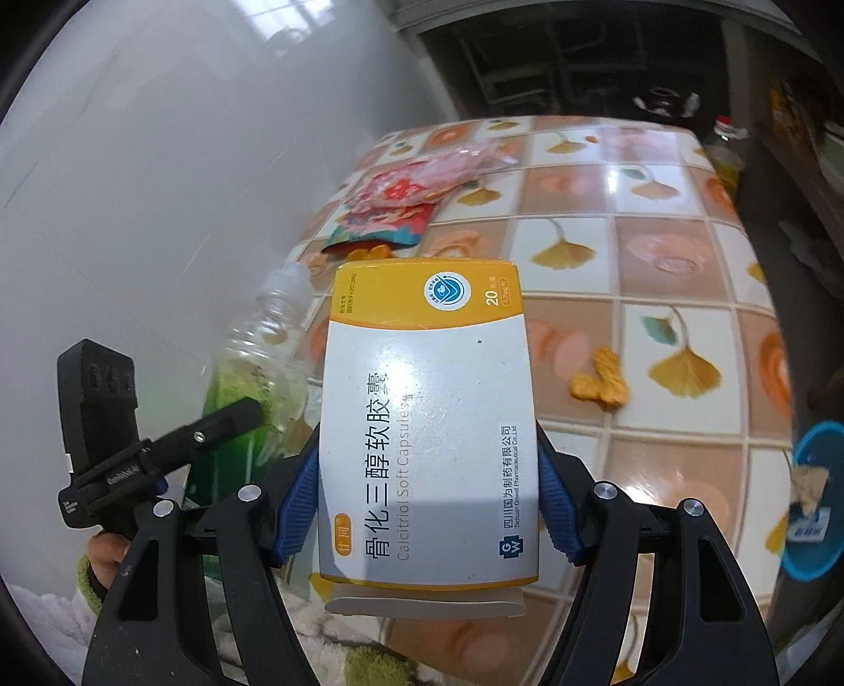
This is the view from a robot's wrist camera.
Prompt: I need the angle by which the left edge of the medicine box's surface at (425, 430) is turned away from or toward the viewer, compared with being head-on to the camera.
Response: 2° away.

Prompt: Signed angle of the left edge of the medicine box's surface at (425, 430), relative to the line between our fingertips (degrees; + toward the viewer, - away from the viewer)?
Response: -1

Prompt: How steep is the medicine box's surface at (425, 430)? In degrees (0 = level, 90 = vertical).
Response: 25°.

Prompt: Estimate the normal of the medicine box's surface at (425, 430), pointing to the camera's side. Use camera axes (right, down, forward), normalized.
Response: (-0.04, -0.38, -0.92)

